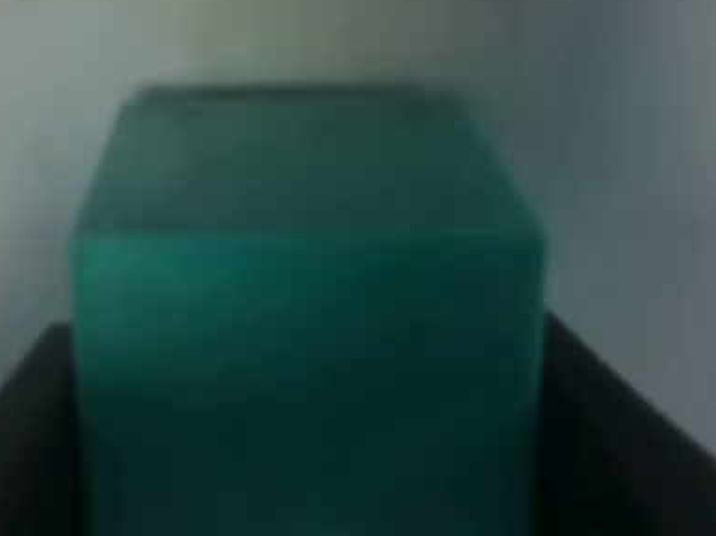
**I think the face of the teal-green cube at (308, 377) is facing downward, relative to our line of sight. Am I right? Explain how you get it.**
Normal (right, down, forward): (0.09, 0.40, -0.91)
Result: yes

